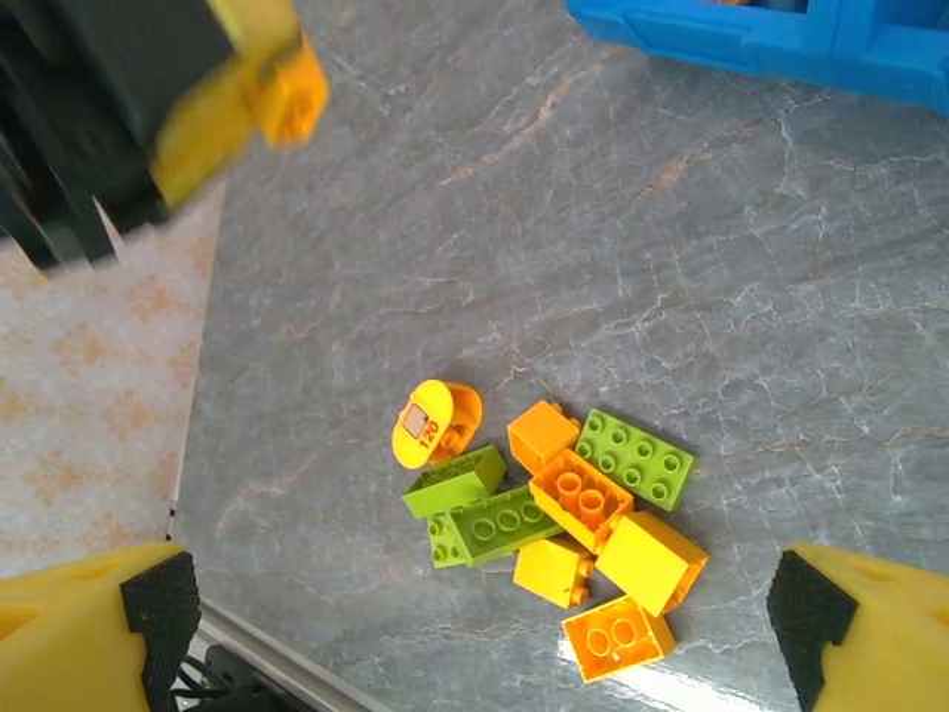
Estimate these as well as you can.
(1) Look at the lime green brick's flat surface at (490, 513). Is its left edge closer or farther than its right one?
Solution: Closer
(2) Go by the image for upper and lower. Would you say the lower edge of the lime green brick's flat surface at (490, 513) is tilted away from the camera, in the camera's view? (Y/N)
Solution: N
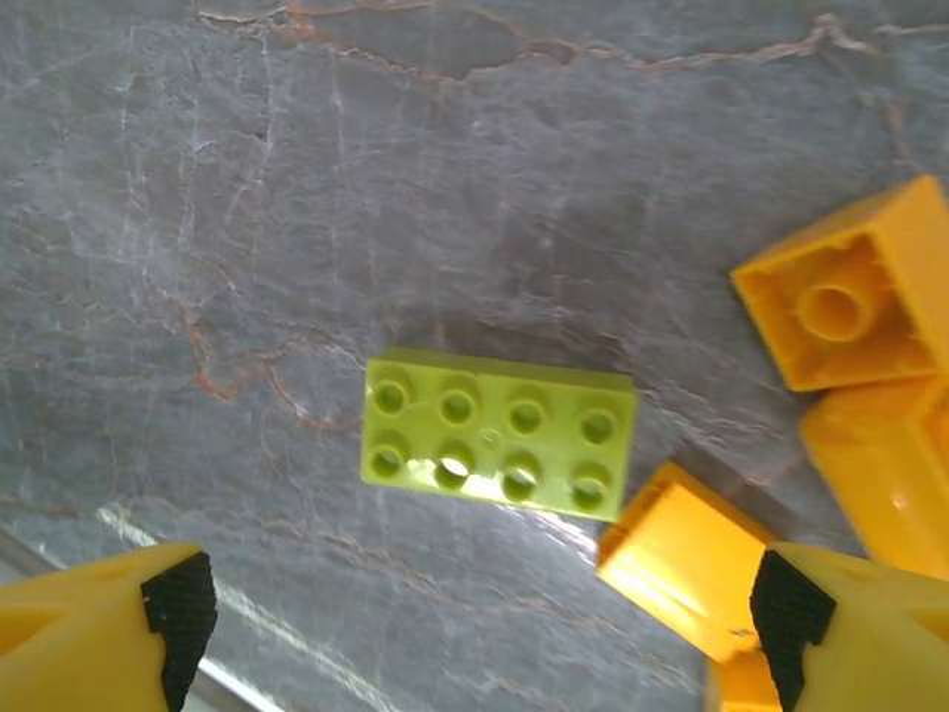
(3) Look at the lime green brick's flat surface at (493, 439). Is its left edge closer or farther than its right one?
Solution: Farther
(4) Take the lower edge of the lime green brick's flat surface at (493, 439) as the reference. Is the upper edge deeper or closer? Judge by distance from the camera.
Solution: Closer
